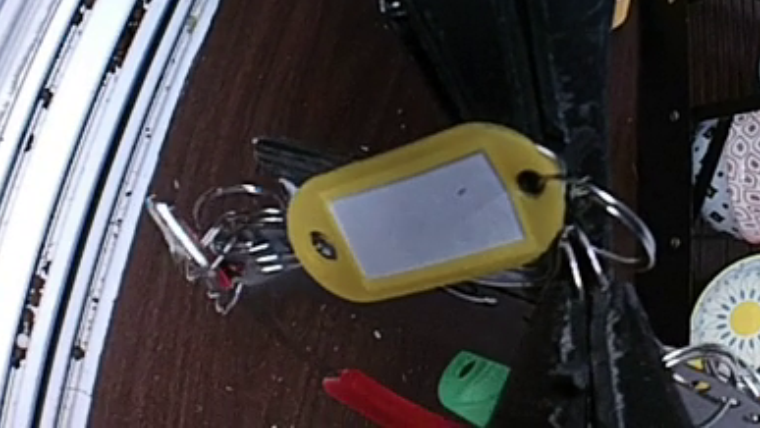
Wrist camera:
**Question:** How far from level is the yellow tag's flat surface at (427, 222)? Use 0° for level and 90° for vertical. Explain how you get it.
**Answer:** Normal (right, down, forward): (-0.38, 0.40, -0.83)
Up: (0.38, 0.02, -0.92)
Result: 51 deg.

